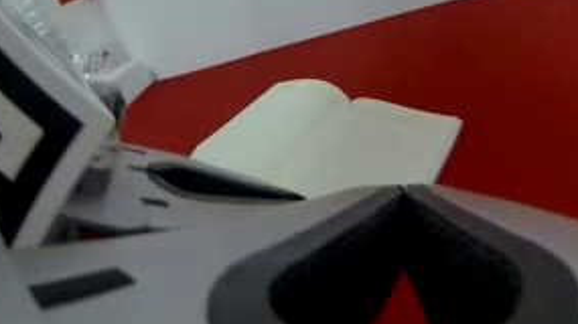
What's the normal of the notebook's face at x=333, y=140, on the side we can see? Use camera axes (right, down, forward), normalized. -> [-0.43, -0.62, -0.65]
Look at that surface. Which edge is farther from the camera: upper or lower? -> upper
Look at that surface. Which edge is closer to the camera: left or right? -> right
